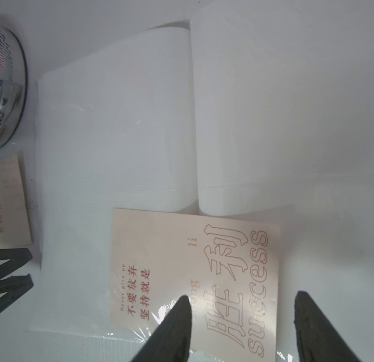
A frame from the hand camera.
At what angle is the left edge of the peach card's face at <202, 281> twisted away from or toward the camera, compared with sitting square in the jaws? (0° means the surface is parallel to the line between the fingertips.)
18° away.

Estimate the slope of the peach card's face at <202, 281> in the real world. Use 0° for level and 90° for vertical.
1°.

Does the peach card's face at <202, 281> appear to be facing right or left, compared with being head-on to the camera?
Left.

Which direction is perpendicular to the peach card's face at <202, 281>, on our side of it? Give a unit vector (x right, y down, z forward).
(-0.48, -0.03, -0.88)

